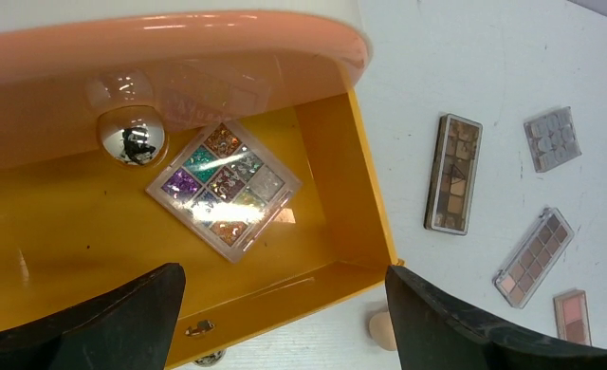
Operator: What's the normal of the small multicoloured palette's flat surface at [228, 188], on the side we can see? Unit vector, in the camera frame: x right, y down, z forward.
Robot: (0.33, -0.06, -0.94)
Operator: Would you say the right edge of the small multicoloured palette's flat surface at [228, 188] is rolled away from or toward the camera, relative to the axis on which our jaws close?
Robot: Away from the camera.
